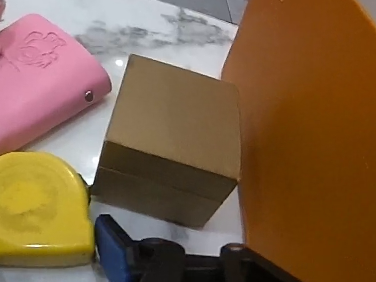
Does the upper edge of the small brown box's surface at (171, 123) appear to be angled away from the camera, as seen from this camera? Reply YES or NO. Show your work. Normal (right, down, forward): x=0.32, y=-0.60, z=-0.74
Result: YES
